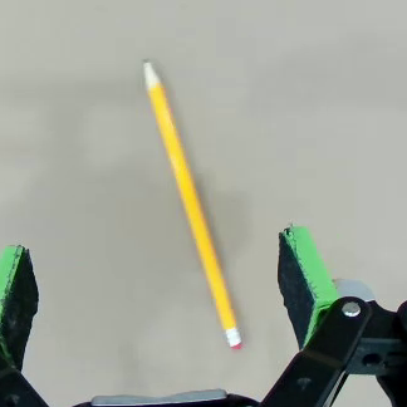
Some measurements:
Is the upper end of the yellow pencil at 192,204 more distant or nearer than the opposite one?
nearer
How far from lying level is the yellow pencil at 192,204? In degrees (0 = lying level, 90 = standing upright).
0°
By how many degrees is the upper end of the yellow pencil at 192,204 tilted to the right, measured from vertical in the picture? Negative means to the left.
-17
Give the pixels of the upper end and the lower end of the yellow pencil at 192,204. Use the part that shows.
146,61 and 236,349
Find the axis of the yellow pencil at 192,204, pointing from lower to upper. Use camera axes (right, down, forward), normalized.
(-0.29, -0.92, -0.26)
